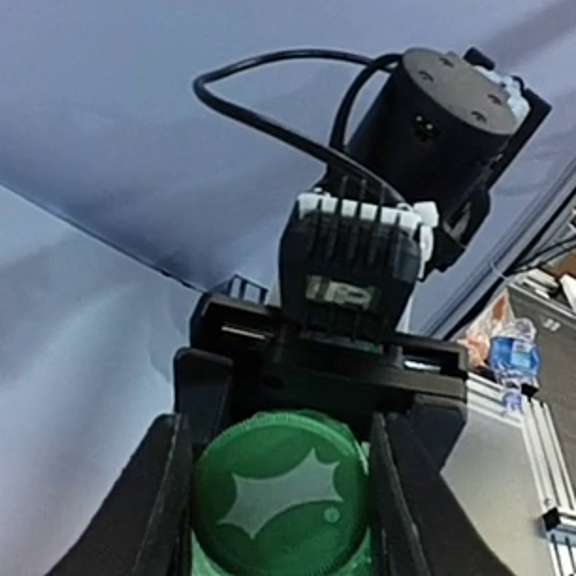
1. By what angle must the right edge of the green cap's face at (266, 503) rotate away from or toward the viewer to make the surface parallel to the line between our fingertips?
Turn it 6° away from the viewer.
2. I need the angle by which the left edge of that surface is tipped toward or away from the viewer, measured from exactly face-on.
7° away from the viewer.
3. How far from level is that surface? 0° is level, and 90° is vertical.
51°.
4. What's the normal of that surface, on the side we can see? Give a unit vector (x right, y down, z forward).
(-0.09, -0.19, -0.98)
